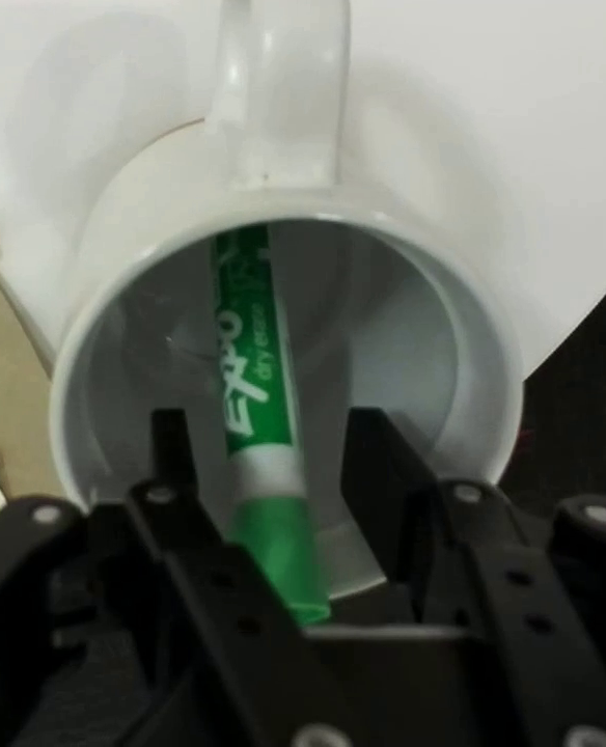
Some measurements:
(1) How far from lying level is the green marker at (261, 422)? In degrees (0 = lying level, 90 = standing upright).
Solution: 55°
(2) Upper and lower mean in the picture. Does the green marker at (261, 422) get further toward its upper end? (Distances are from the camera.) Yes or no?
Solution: Yes
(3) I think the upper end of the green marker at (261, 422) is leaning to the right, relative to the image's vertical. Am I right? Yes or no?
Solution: No
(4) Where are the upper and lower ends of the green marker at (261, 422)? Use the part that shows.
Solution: (232, 229) and (291, 624)
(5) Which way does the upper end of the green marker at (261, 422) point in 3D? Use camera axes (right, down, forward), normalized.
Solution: (-0.16, -0.88, 0.44)
